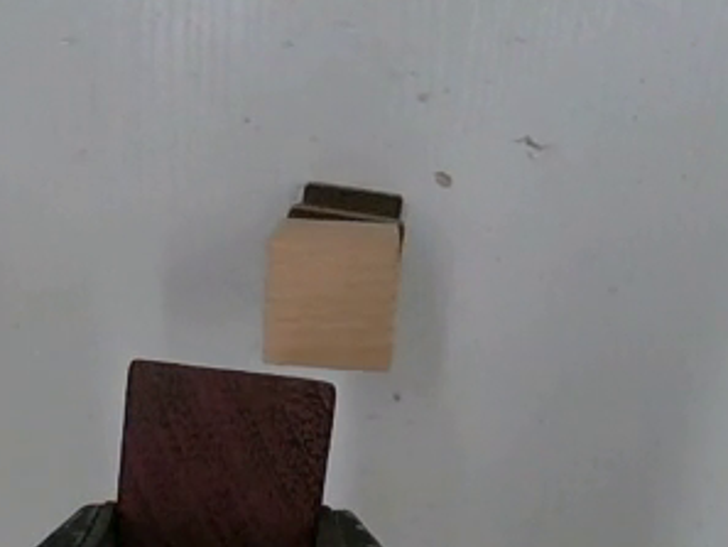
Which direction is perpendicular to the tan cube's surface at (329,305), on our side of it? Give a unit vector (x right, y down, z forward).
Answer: (-0.04, 0.21, -0.98)
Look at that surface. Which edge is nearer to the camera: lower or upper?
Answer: upper
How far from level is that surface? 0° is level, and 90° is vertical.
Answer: 1°
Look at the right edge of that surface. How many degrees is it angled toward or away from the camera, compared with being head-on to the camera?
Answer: 4° toward
